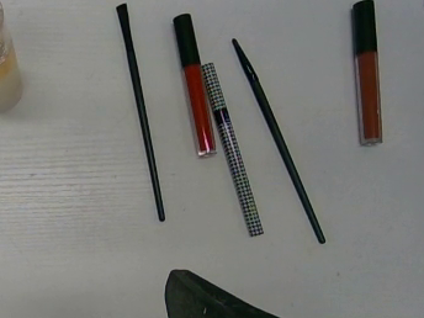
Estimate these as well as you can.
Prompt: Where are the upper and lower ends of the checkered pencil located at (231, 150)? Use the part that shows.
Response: (206, 63) and (256, 236)

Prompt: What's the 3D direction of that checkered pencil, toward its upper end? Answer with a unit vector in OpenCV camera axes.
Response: (-0.28, -0.96, 0.07)

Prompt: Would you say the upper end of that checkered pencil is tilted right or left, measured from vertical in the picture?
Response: left

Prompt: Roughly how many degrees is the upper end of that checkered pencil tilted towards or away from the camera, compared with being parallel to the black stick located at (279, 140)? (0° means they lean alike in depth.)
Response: away from the camera by 1 degree

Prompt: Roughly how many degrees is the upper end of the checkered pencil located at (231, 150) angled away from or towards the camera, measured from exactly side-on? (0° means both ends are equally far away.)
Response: away from the camera by 4 degrees

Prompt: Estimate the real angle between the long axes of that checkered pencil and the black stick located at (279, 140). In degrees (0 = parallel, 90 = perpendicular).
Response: 6 degrees

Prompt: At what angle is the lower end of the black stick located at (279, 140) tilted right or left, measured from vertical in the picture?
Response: right by 23 degrees

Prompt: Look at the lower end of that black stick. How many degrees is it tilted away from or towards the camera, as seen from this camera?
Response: towards the camera by 2 degrees

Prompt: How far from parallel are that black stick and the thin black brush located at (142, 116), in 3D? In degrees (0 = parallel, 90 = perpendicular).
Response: 11 degrees

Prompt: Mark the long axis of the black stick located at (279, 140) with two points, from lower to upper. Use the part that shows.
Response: (323, 243) and (235, 37)

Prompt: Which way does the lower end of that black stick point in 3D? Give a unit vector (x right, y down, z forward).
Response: (0.38, 0.92, -0.06)

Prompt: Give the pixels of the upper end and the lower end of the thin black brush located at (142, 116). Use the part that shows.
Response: (120, 4) and (162, 221)

